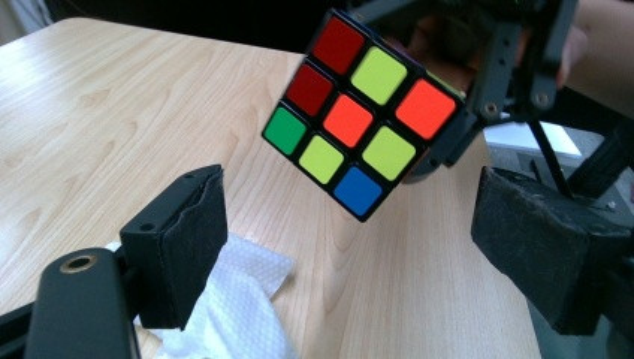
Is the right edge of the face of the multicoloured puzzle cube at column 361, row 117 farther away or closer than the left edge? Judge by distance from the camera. Closer
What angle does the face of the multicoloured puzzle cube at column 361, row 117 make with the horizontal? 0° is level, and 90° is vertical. 64 deg
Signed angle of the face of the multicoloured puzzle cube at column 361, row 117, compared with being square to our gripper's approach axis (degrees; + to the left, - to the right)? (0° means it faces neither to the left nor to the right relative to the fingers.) 25
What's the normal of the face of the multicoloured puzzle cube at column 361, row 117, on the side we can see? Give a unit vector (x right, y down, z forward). [-0.43, 0.21, -0.88]
